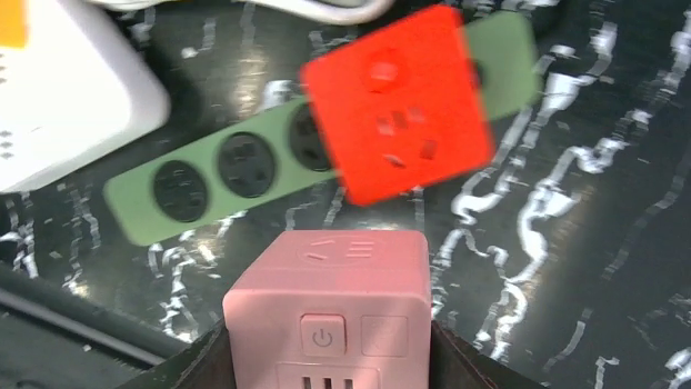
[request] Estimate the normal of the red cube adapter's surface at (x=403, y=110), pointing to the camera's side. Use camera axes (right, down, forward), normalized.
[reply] (-0.13, 0.23, -0.96)
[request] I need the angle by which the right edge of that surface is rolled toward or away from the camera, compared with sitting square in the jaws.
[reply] 8° toward
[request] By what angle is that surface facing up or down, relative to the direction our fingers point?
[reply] 26° up
